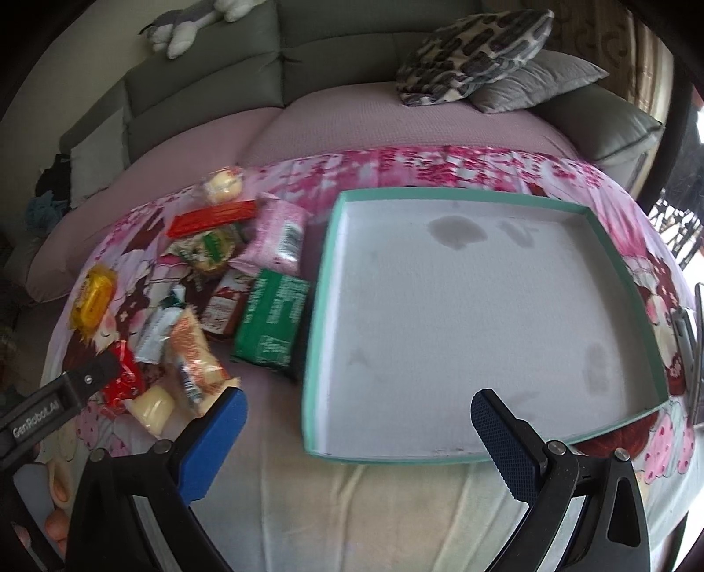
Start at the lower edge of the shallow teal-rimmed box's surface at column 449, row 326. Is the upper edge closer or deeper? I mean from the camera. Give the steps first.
Normal (right, down, forward): (-0.14, -0.59, -0.80)
Result: deeper
